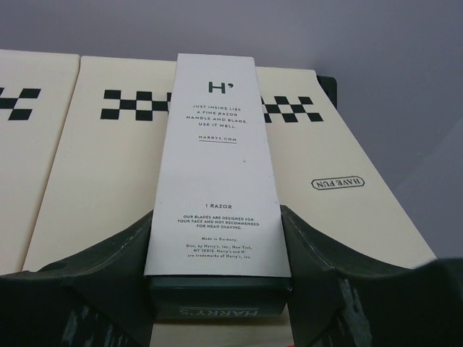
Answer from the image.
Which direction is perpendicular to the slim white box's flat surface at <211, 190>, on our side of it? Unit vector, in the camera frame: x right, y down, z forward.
[0.13, -0.65, -0.75]
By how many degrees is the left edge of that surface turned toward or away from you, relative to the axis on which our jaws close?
Toward by 8 deg.
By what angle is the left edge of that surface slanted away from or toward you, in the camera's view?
Toward by 5 deg.
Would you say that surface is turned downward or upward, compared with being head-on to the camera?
Up.
